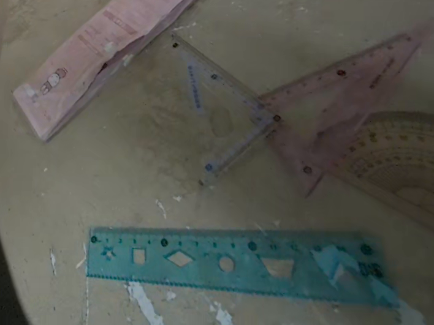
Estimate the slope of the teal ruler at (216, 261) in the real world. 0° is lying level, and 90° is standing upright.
0 degrees

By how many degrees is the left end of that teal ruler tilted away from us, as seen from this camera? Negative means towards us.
19

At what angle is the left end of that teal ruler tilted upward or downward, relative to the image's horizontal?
4 degrees upward

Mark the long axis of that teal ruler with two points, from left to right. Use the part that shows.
(83, 252) and (390, 273)

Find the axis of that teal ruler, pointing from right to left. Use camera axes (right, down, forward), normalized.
[-0.95, 0.18, 0.27]

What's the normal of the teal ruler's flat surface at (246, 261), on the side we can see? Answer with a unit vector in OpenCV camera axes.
[-0.32, -0.46, -0.83]

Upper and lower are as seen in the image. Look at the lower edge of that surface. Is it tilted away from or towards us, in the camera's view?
towards us

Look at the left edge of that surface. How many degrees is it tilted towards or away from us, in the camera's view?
18 degrees away from us

